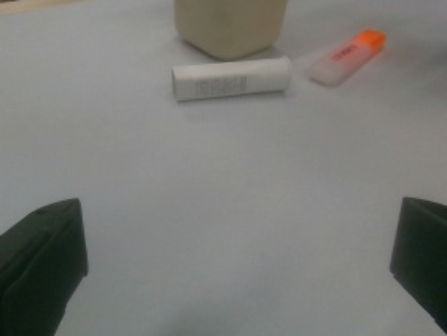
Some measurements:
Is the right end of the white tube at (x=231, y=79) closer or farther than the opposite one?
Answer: Farther.
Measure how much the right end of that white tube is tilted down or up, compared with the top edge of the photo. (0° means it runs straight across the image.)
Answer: 5 deg up.
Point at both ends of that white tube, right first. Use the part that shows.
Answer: (x=290, y=74) and (x=173, y=85)
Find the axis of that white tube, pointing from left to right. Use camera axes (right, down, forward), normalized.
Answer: (0.97, -0.13, 0.22)
